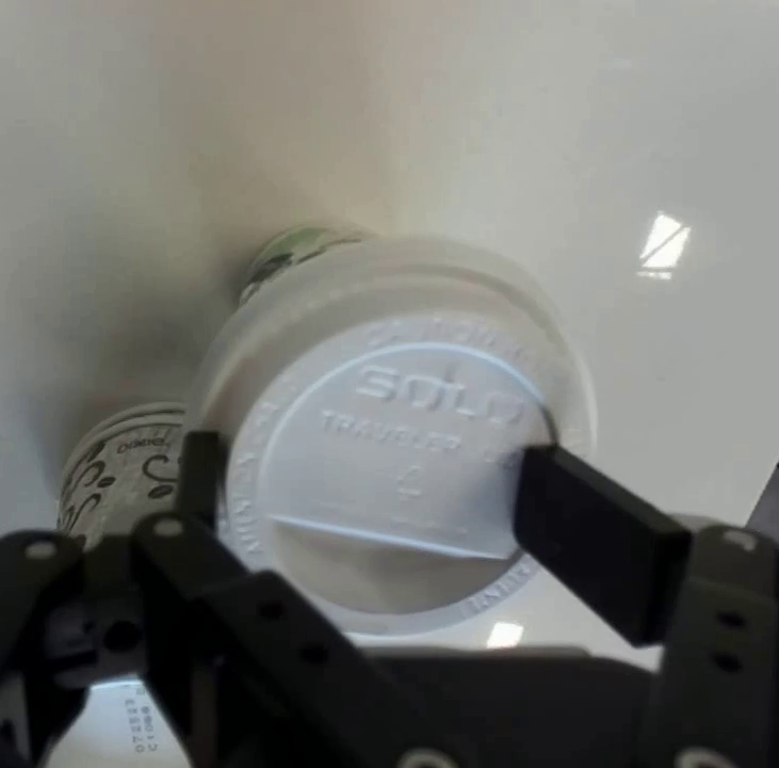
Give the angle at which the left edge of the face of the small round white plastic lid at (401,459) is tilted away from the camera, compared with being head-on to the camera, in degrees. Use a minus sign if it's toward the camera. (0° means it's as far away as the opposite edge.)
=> -14
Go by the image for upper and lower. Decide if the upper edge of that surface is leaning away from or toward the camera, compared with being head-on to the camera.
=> Toward
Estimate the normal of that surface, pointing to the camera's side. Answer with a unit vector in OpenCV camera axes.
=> (0.20, 0.43, -0.88)
